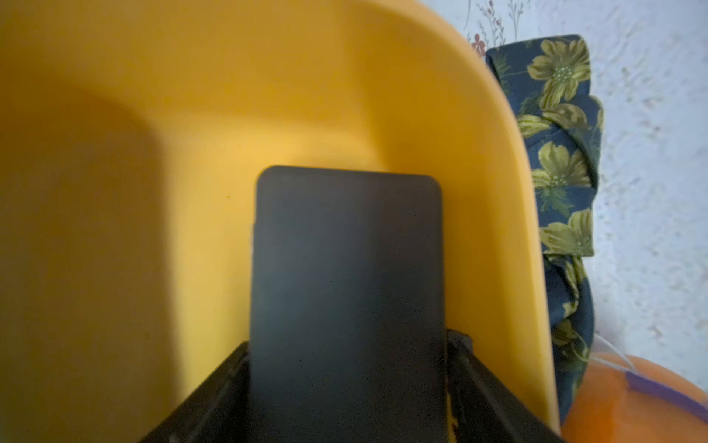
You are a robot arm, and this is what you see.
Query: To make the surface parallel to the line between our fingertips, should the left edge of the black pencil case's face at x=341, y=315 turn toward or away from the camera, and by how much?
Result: turn it away from the camera by 12°
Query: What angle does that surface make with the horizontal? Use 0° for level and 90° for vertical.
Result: 16°
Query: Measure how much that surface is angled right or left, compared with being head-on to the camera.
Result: right by 10°
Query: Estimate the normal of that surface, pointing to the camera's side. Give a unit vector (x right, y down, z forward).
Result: [0.21, -0.06, -0.98]
